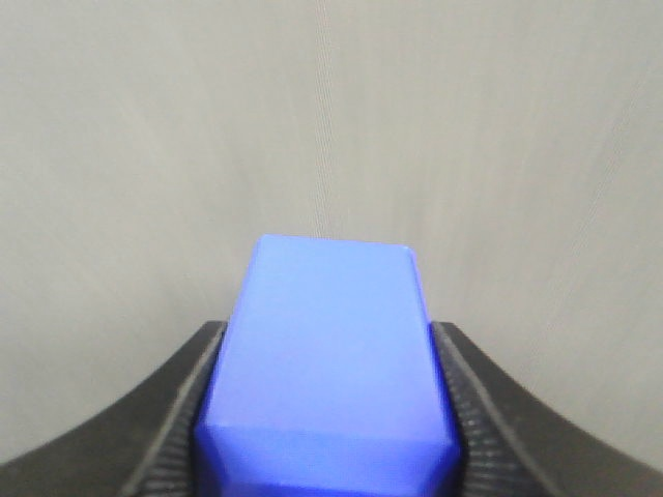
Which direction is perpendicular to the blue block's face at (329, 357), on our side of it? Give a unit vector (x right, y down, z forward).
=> (0.04, -0.91, -0.41)
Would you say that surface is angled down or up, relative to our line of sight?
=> Up.
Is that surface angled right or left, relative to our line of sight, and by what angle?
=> 4 degrees right.
